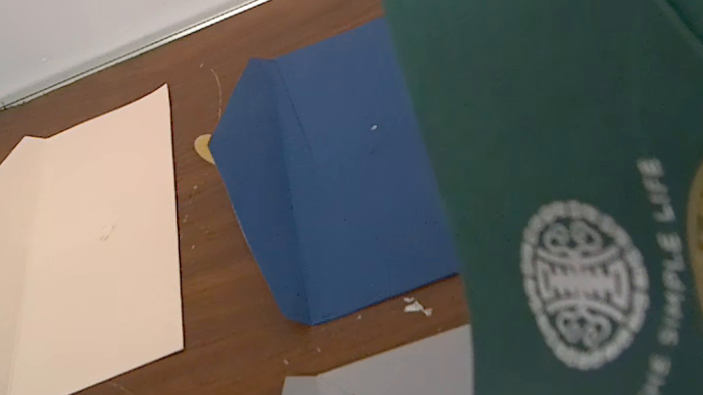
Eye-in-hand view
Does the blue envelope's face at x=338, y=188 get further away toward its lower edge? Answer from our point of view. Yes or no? No.
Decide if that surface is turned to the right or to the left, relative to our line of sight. To the left.
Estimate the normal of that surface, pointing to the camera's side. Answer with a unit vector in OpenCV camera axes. x=-0.26, y=-0.57, z=-0.77
